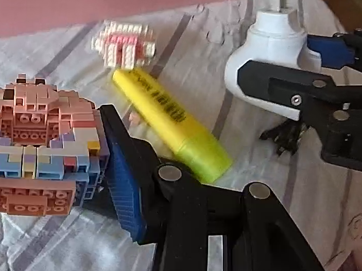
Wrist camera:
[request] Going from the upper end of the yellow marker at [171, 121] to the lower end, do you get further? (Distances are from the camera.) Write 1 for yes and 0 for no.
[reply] 0
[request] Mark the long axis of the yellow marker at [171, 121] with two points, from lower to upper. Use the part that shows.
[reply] [220, 176] and [119, 66]
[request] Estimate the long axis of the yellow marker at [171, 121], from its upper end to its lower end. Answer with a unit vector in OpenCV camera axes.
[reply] (0.66, 0.71, -0.26)
